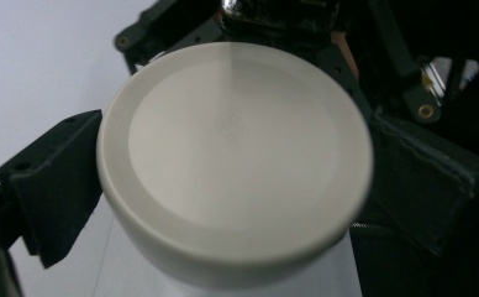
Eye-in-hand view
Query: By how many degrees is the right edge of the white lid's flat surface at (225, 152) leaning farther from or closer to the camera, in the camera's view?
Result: 2° farther
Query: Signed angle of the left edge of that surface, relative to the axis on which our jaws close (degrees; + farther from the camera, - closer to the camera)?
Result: 0
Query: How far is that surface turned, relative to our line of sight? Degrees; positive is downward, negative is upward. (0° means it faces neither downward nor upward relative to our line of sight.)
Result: -22
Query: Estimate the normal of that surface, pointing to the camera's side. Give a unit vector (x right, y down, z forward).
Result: (0.08, -0.39, -0.92)
